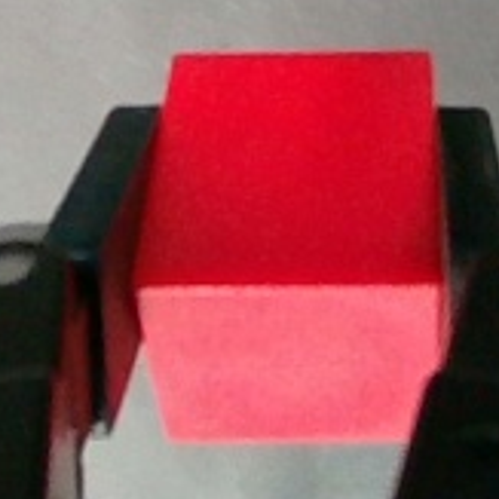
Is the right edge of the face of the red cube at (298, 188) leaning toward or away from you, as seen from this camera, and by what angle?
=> toward me by 4 degrees
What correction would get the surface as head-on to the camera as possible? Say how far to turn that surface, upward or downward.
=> turn it downward by 35 degrees
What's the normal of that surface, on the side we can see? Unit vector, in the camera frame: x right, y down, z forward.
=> x=-0.08, y=-0.54, z=-0.84
